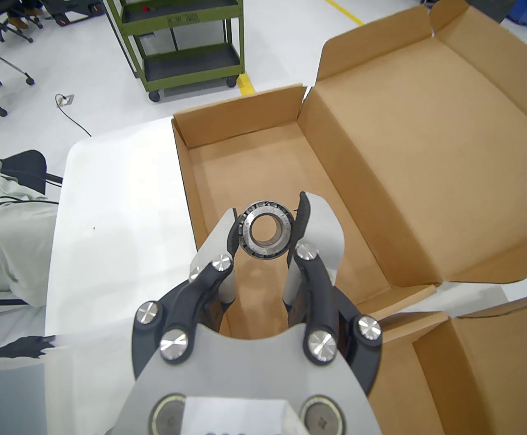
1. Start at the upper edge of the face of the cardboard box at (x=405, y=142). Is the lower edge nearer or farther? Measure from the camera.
nearer
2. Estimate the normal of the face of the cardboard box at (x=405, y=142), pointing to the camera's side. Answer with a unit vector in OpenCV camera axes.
(-0.30, -0.28, -0.91)
